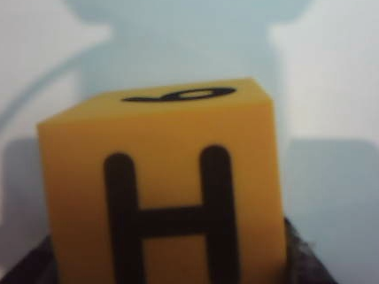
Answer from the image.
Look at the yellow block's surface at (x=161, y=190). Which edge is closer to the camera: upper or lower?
the upper edge
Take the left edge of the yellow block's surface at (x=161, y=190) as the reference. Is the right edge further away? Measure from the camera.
no
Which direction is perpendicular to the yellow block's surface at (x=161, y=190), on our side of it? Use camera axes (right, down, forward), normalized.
[-0.11, 0.28, -0.95]
